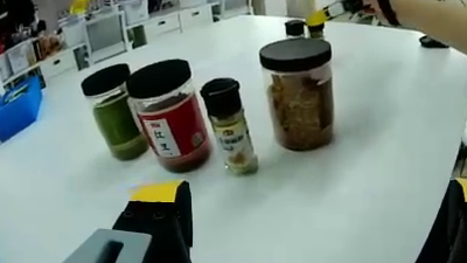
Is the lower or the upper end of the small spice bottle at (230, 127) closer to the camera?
The upper end

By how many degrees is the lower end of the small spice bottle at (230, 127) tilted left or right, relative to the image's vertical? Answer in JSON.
{"direction": "right", "degrees": 17}

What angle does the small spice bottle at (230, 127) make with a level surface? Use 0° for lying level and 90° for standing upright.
88°

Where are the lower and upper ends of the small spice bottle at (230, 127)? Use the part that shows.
(246, 175) and (217, 79)

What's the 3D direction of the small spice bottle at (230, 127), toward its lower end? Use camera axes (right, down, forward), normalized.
(0.24, 0.82, 0.53)

